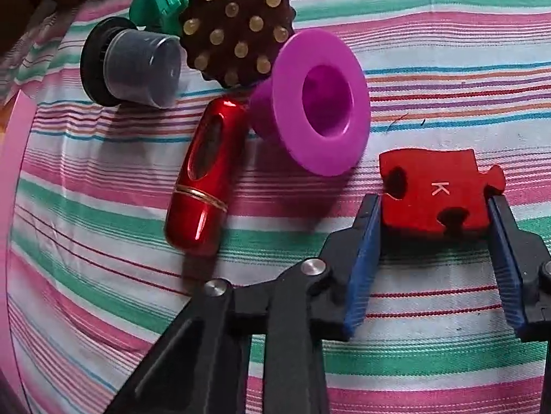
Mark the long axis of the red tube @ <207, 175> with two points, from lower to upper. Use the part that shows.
<188, 254> and <233, 97>

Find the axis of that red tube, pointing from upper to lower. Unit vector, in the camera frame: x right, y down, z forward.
(-0.21, 0.95, -0.22)

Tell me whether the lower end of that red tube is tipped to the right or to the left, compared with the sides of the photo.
to the left

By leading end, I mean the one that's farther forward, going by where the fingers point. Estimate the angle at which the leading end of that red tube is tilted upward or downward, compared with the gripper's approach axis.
upward by 43 degrees

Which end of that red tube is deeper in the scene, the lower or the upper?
the upper end

